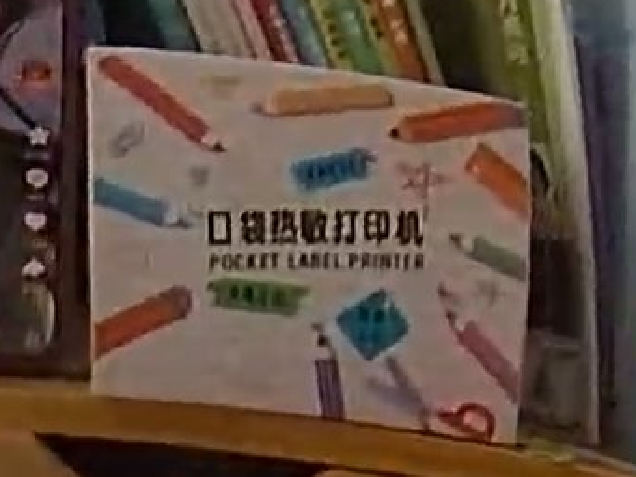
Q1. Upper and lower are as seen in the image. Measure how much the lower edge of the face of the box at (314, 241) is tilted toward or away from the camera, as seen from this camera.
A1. 0 degrees

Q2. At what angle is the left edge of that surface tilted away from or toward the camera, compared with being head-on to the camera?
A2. 11 degrees toward

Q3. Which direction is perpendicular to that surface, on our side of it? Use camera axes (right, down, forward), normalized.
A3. x=0.19, y=-0.01, z=-0.98

